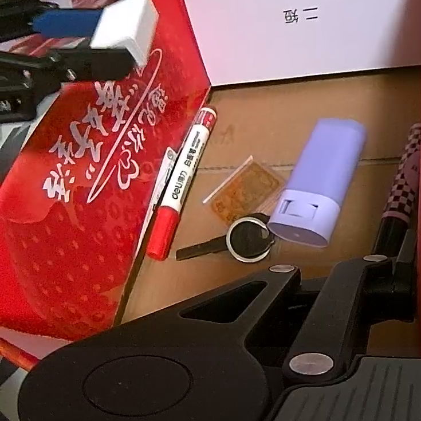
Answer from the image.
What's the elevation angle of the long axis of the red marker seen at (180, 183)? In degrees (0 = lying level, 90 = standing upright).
1 degree
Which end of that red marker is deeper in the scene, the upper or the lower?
the upper end
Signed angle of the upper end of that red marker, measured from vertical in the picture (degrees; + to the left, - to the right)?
-20
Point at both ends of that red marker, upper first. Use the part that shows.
(210, 107) and (155, 260)
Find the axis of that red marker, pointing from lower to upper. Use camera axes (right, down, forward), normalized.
x=0.27, y=-0.84, z=0.48
